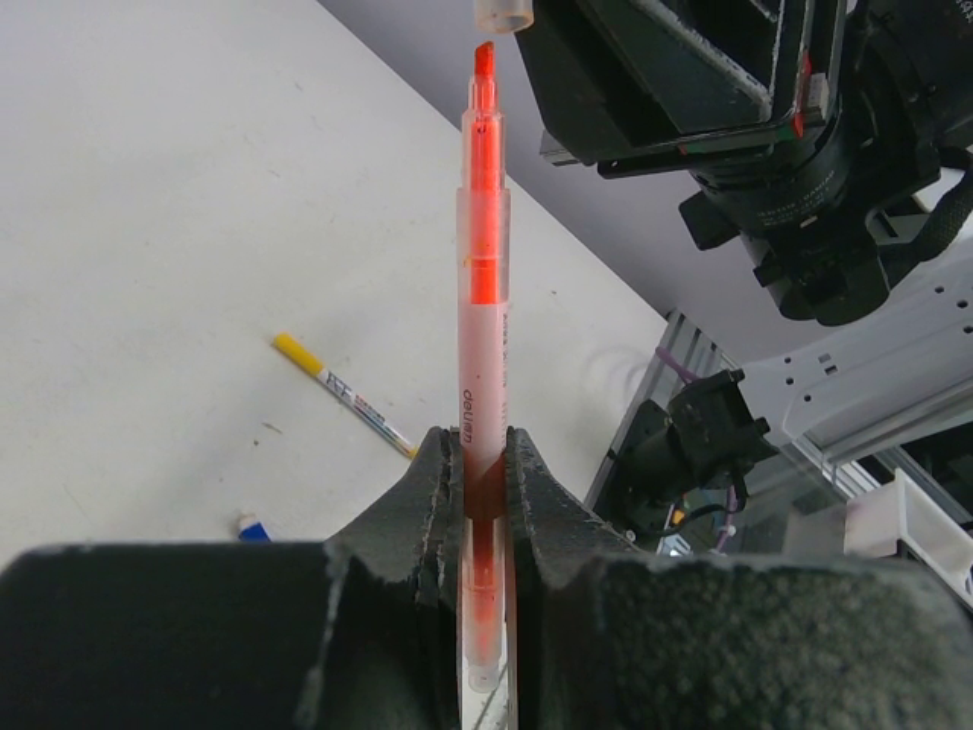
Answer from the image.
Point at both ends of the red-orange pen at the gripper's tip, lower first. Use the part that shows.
484,691 and 484,43
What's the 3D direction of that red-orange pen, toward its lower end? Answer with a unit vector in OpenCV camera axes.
[0.00, 0.97, 0.26]
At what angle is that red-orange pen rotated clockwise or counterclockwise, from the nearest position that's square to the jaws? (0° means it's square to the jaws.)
0 degrees
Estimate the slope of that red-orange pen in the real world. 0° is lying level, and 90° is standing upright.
43 degrees
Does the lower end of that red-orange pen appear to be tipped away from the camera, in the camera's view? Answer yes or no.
yes
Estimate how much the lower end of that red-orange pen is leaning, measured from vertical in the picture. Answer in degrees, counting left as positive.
0
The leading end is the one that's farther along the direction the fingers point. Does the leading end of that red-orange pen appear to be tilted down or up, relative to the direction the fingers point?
up
